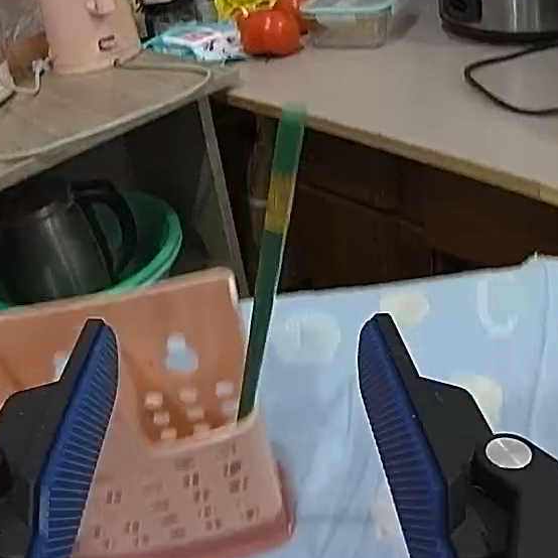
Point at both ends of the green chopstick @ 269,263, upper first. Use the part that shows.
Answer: 293,107 and 244,418
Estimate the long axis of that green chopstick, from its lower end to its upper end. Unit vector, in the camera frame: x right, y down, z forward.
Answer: (0.13, -0.73, -0.67)
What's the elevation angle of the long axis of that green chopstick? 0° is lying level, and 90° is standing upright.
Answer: 72 degrees
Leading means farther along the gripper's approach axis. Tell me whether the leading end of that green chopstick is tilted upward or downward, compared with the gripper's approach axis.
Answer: Downward
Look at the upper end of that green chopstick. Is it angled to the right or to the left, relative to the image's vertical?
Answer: To the right
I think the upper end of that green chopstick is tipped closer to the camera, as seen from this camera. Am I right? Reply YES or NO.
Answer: YES
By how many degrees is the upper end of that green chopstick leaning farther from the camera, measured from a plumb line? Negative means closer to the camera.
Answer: -7
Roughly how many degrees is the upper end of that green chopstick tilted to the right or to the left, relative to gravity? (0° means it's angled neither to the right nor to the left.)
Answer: To the right by 17 degrees
